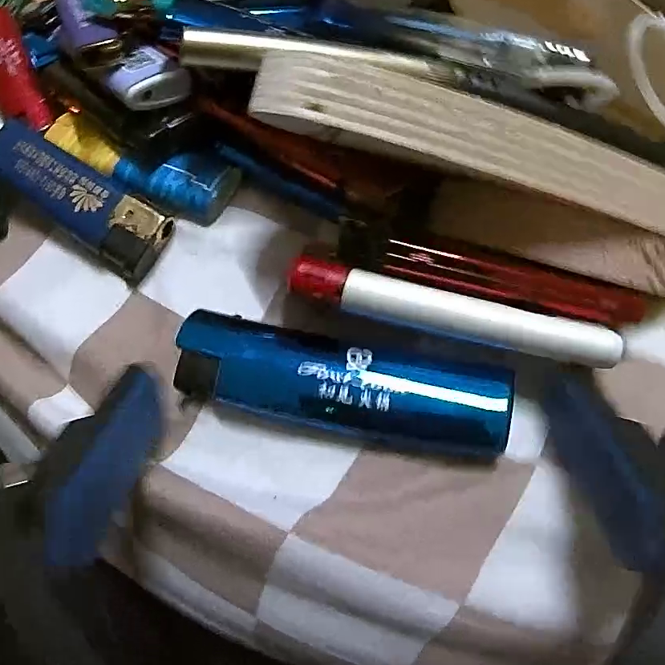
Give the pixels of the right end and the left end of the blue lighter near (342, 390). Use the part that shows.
(513, 422) and (173, 344)
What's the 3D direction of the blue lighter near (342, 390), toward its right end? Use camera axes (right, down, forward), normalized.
[0.96, 0.22, -0.16]
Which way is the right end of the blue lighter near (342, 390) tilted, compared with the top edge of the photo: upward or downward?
down
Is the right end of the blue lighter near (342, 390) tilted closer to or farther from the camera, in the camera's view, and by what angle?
closer by 8 degrees
